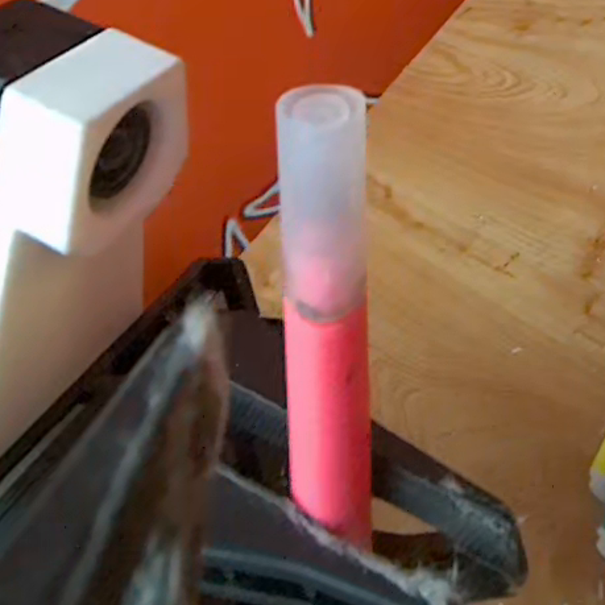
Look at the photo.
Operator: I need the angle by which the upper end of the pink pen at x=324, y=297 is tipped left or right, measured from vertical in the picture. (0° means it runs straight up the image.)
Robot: left by 2 degrees
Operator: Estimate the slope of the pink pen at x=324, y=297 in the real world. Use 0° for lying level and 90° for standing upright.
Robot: 56 degrees
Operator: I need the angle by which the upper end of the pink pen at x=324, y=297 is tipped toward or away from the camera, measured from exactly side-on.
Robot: toward by 40 degrees
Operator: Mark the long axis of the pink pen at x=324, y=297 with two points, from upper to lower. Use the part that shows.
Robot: x=317, y=85 and x=332, y=552
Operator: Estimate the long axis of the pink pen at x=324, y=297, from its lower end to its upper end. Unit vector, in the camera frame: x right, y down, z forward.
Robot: x=-0.06, y=-0.78, z=-0.62
